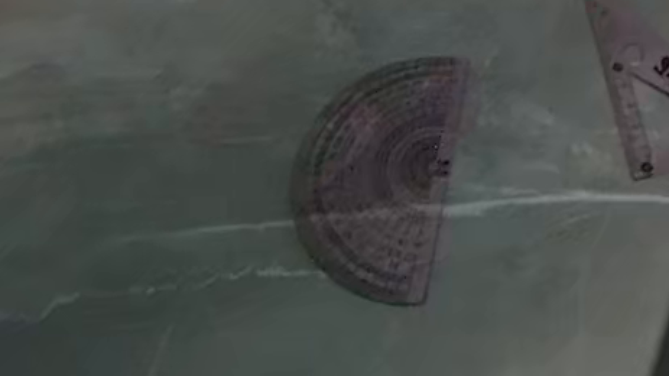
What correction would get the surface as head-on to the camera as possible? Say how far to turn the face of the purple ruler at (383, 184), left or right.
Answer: turn it left by 3°
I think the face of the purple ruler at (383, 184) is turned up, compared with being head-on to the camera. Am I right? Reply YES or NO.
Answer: YES
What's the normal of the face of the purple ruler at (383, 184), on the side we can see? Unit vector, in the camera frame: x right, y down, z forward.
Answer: [0.01, -0.59, -0.81]
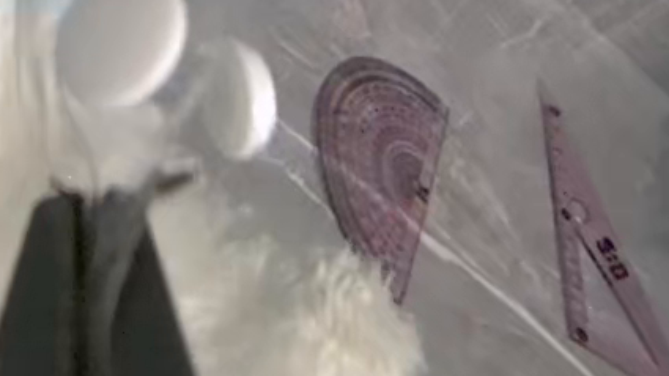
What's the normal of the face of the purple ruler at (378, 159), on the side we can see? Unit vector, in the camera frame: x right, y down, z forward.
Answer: [0.64, -0.40, -0.66]
